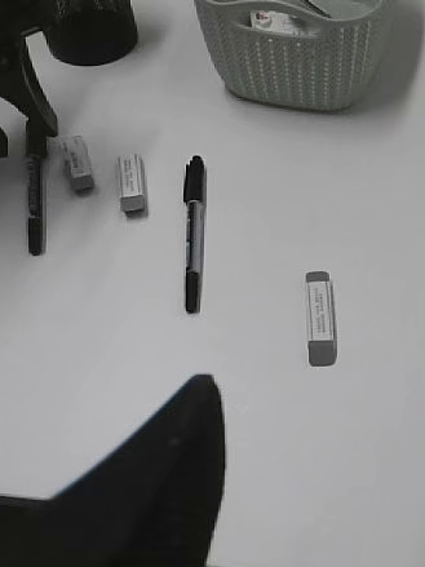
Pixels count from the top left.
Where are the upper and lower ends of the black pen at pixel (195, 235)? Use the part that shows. (196, 156) and (193, 313)
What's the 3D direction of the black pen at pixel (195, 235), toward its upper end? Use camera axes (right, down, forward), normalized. x=0.00, y=-0.80, z=0.60
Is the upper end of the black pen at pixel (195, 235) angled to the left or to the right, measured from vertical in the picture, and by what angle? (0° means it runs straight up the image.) 1 deg to the right
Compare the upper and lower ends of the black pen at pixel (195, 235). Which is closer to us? the lower end
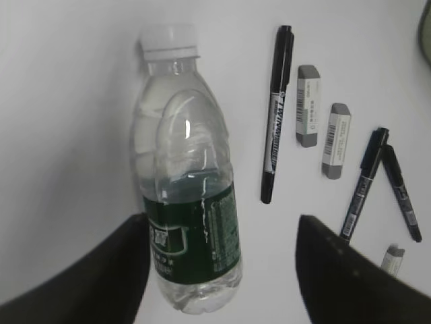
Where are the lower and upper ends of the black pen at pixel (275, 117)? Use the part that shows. (265, 203) and (286, 25)
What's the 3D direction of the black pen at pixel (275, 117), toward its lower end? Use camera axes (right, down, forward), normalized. x=-0.08, y=0.96, z=0.26
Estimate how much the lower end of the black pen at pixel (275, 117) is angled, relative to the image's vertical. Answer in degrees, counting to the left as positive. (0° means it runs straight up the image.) 7
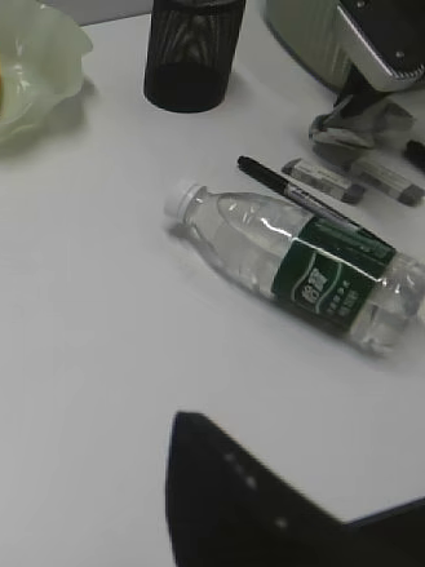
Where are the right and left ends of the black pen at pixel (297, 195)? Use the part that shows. (361, 232) and (237, 160)
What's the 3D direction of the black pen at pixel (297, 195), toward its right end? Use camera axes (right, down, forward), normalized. x=0.73, y=0.58, z=-0.37
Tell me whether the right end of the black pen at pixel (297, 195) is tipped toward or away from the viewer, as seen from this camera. toward the viewer
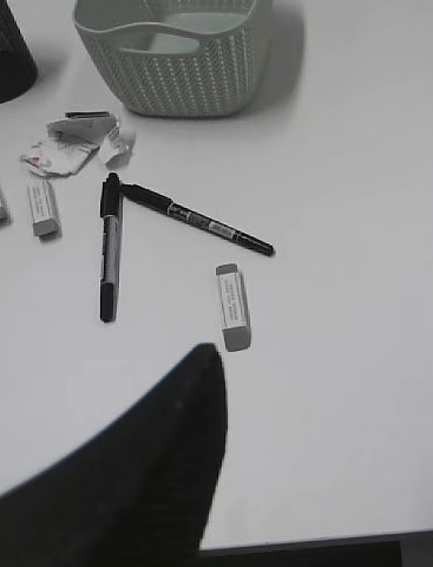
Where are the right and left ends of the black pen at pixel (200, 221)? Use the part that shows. (274, 253) and (120, 186)
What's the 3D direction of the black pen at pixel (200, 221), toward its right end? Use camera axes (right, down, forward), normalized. x=0.80, y=0.39, z=-0.45
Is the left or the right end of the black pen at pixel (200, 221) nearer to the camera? the right end
